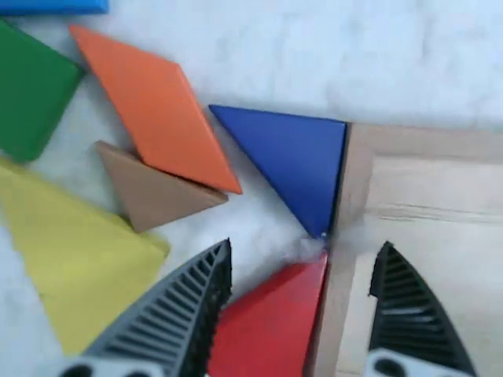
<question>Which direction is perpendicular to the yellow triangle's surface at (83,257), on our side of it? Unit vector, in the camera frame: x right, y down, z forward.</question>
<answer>x=0.05, y=0.25, z=-0.97</answer>
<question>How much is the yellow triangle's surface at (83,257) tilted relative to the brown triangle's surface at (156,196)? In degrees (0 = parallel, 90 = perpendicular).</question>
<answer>9 degrees.</answer>
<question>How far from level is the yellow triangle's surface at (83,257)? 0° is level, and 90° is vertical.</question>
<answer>3 degrees.</answer>
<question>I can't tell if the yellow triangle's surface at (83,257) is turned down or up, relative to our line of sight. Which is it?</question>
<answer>Down.</answer>
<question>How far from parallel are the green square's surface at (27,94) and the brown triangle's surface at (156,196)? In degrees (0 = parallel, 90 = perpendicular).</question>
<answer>11 degrees.</answer>
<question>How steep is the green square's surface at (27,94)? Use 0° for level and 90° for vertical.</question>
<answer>4 degrees.</answer>
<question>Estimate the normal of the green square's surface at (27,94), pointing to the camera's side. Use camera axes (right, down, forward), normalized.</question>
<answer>x=0.10, y=0.26, z=-0.96</answer>
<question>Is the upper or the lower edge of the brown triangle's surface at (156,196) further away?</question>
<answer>The lower edge.</answer>
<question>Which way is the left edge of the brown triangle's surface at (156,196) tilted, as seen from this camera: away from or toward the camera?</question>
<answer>Away from the camera.</answer>
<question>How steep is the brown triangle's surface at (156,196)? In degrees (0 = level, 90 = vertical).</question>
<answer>11 degrees.</answer>
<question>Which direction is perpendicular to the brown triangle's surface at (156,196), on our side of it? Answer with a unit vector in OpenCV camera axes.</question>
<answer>x=-0.10, y=0.28, z=-0.96</answer>
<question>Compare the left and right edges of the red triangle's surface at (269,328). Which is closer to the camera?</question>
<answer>The left edge.</answer>
